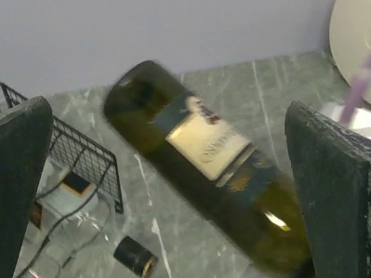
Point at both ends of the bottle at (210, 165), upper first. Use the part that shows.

(124, 75) and (309, 268)

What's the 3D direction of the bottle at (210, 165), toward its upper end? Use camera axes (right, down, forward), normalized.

x=-0.69, y=-0.71, z=0.12

